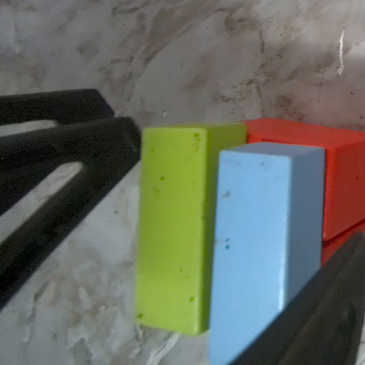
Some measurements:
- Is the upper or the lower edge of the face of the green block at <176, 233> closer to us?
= upper
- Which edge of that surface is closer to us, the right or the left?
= right
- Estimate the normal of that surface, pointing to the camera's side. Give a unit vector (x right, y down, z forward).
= [-0.83, 0.16, -0.54]
